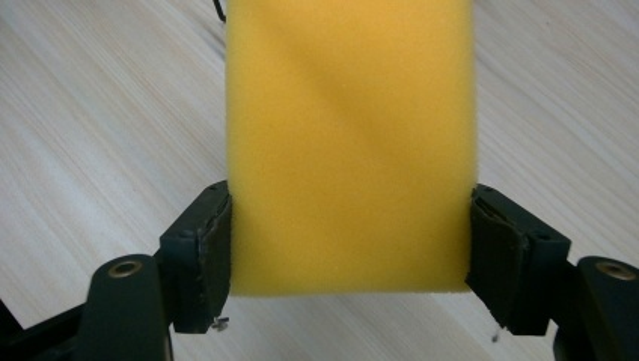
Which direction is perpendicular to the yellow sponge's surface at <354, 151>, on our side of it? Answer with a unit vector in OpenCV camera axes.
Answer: [-0.01, 0.01, -1.00]
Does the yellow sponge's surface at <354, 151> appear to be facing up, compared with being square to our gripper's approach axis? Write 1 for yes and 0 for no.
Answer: 1
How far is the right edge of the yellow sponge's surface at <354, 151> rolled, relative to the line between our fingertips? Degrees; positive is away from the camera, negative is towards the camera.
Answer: -1
